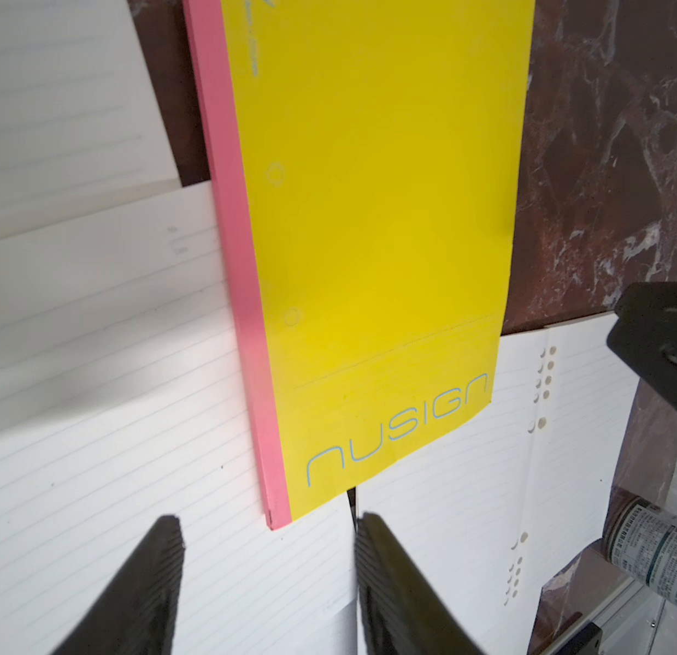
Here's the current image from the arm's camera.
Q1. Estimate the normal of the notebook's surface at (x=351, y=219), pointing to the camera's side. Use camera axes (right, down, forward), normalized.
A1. (0.60, 0.23, -0.77)

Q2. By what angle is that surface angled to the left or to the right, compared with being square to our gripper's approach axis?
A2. Right by 27°

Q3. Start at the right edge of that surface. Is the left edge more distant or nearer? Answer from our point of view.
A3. Nearer

